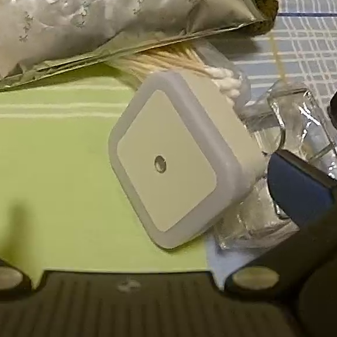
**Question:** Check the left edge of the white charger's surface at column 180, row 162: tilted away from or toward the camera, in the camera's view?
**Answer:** Away.

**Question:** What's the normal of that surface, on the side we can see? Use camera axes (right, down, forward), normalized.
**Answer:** (-0.65, 0.25, -0.72)

